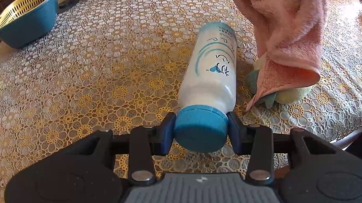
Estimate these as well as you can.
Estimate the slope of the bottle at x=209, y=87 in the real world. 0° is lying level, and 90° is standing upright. 7 deg
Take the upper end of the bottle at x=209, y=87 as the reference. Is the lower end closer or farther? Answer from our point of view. closer
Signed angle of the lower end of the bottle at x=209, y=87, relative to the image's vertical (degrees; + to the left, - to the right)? 12
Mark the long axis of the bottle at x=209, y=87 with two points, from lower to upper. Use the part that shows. x=195, y=151 and x=222, y=22
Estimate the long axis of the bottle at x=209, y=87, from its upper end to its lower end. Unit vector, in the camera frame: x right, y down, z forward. [-0.25, 0.74, -0.62]
